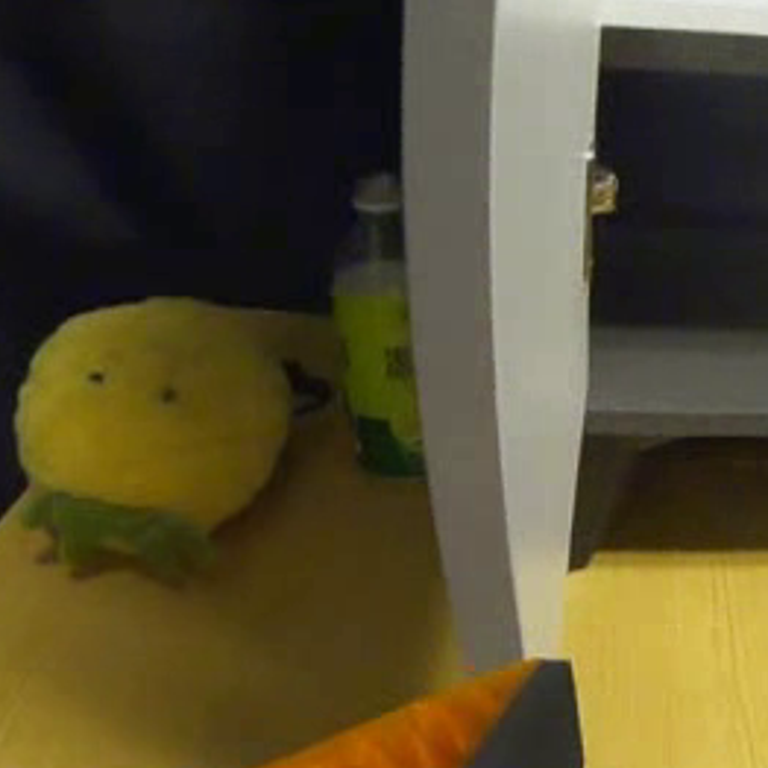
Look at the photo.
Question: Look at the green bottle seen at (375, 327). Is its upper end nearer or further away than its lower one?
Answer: Nearer.

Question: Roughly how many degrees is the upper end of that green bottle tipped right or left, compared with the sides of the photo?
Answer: 3 degrees left.

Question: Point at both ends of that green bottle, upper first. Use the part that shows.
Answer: (372, 174) and (387, 480)

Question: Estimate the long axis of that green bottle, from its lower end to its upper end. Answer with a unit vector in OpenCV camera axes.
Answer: x=-0.05, y=-0.97, z=-0.23

